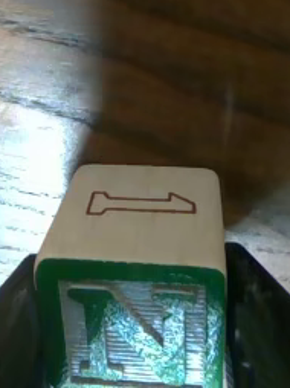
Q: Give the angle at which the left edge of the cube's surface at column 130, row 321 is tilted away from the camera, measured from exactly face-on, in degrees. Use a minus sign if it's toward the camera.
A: 5
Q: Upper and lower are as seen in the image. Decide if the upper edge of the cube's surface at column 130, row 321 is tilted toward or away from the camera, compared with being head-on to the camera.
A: Toward
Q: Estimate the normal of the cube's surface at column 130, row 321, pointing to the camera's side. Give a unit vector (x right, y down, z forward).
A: (-0.05, 0.41, -0.91)
